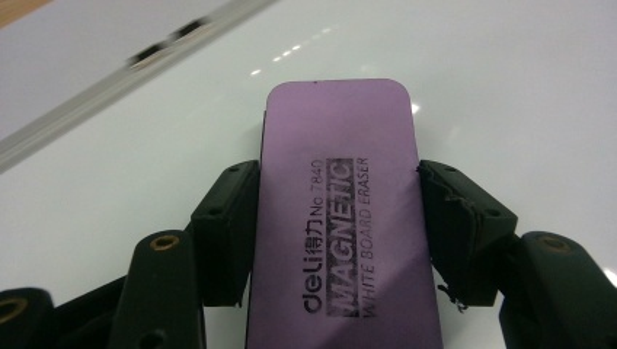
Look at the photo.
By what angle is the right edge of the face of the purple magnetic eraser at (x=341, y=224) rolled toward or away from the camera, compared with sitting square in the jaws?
1 degree toward
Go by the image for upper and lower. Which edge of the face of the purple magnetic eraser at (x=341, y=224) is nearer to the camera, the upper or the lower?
lower
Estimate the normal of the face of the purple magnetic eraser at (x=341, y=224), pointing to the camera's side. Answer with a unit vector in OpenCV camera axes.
[-0.02, -0.41, -0.91]
